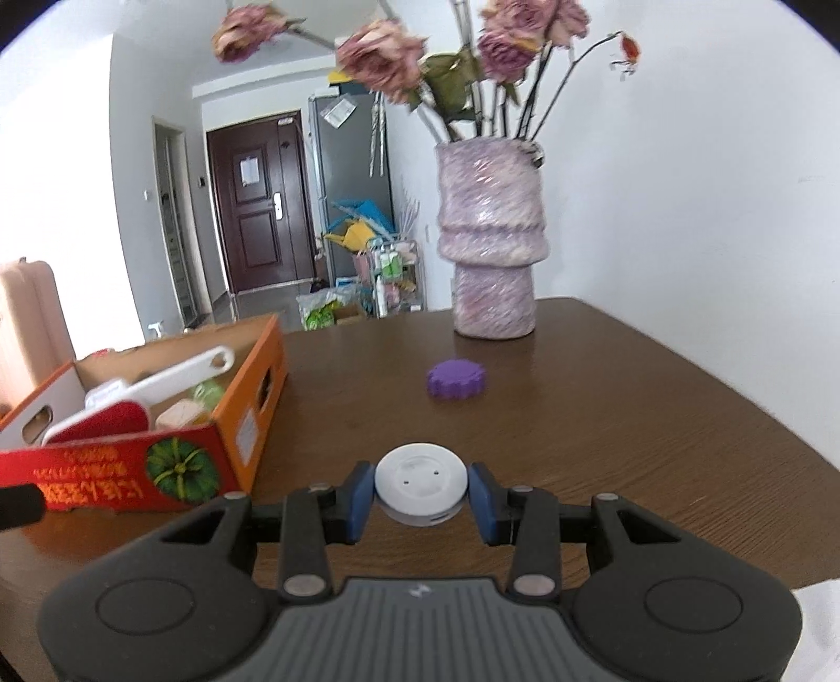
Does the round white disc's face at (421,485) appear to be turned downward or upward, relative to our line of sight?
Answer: Up.
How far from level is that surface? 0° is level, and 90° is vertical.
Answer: 8 deg.
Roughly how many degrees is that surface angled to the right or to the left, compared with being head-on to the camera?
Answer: 1 deg left.
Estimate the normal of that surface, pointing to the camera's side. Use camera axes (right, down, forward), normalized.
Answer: [-0.02, -0.87, -0.49]
